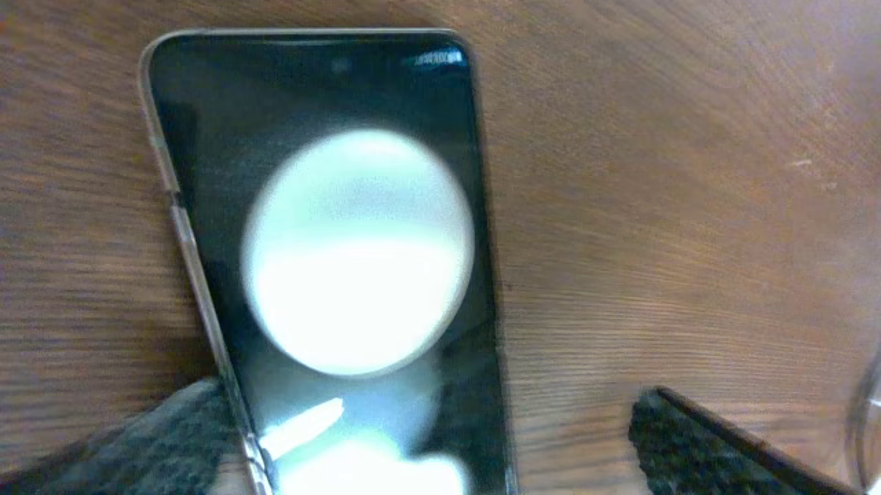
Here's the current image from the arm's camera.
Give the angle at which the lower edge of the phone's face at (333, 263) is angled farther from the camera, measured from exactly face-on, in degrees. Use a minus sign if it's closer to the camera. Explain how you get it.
Normal (right, down, forward): x=0.50, y=0.16, z=-0.85
Result: 11
